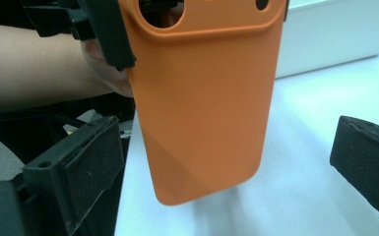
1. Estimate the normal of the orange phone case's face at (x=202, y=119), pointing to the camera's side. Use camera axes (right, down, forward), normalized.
[0.28, 0.52, -0.80]
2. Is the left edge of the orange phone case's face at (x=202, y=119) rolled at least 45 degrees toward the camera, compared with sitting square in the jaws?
No.
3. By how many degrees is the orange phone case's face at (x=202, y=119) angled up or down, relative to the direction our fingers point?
Down by 17 degrees.
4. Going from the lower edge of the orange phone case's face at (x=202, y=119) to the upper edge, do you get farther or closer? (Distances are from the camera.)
Closer.
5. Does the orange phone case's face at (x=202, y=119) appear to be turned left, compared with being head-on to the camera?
No.
